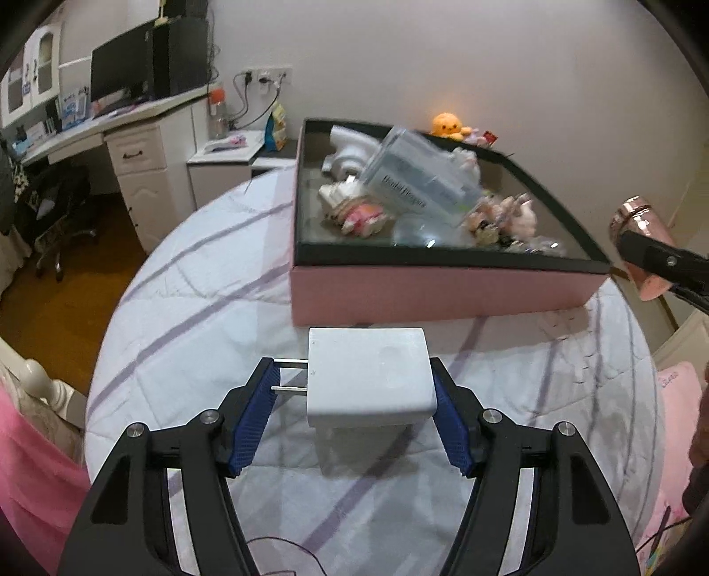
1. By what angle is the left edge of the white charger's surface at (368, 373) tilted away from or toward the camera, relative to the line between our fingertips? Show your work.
Normal (right, down, forward): x=0.09, y=-0.64, z=-0.76
Line between the fingertips: x=1.00, y=0.01, z=0.04
Result: Toward by 3 degrees
